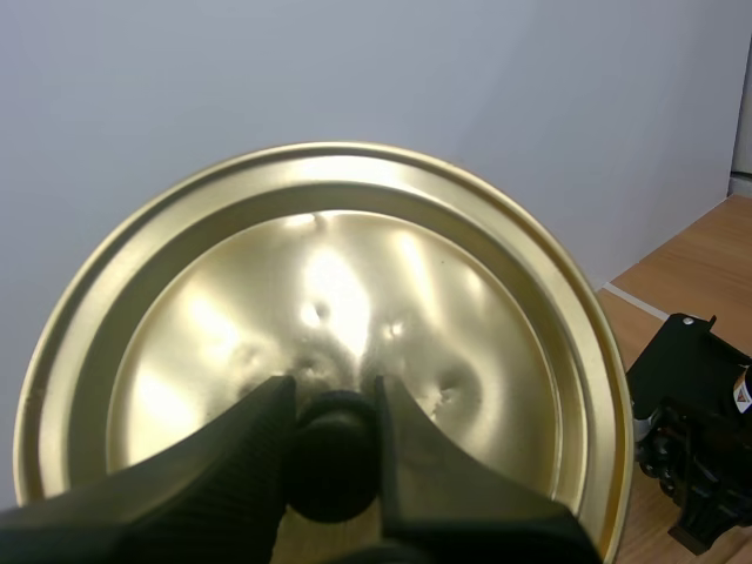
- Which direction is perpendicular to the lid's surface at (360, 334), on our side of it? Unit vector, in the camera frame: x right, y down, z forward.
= (0.01, -0.08, -1.00)
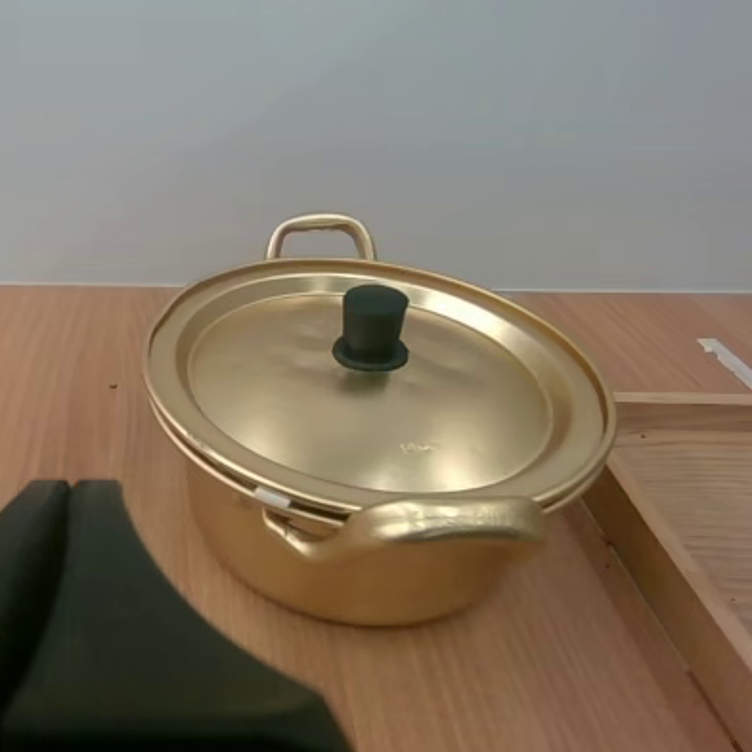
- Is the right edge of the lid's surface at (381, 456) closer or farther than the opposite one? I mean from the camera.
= farther
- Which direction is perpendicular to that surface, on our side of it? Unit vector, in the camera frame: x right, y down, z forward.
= (0.14, -0.84, -0.53)
